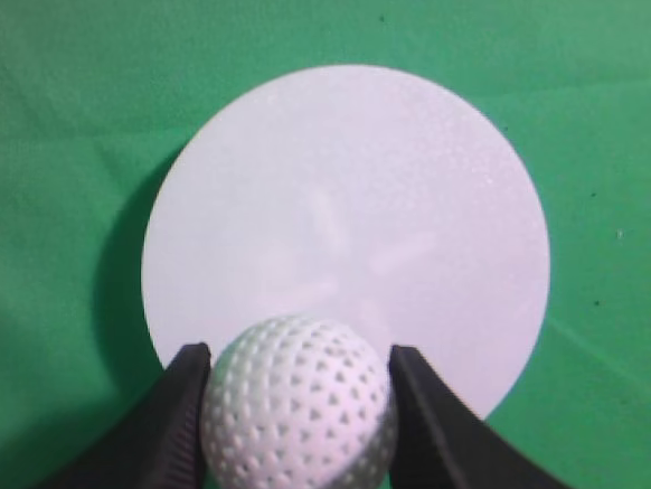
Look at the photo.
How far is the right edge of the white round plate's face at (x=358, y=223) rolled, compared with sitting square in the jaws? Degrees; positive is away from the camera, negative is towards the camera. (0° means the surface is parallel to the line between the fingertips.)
3
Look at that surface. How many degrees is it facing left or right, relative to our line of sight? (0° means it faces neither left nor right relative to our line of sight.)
10° right
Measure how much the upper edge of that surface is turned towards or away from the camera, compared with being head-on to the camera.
3° towards
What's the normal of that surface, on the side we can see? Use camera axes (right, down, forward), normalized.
[0.11, 0.09, -0.99]
